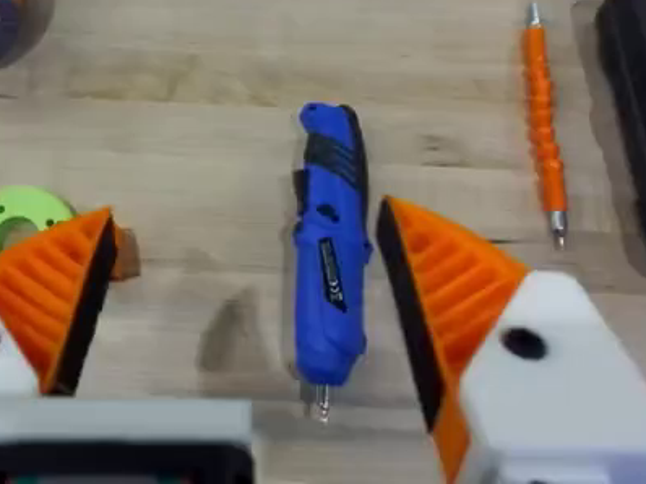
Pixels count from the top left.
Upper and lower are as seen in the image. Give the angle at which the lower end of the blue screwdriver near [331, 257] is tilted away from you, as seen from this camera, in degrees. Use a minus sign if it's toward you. -15
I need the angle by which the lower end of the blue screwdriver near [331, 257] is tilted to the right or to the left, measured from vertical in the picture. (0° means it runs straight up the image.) to the left by 1 deg
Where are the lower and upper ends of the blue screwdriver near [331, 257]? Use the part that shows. [329, 421] and [332, 102]
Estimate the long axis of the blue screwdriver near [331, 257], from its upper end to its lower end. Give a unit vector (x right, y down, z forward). [-0.02, 0.96, -0.27]
